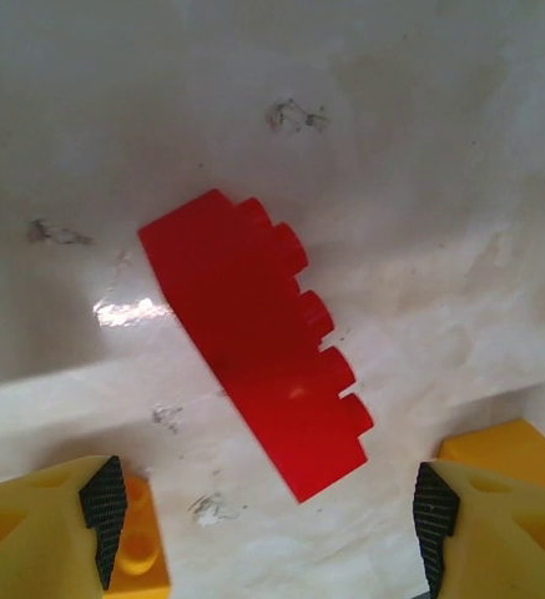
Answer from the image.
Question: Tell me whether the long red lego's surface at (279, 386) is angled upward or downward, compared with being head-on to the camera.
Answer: Down.

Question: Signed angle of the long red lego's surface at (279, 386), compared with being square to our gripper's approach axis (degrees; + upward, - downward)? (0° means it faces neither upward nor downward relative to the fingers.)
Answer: -3

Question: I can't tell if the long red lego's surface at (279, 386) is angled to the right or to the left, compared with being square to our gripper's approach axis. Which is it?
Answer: Right.

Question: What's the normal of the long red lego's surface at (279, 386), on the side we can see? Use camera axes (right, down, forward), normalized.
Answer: x=0.34, y=0.45, z=-0.82

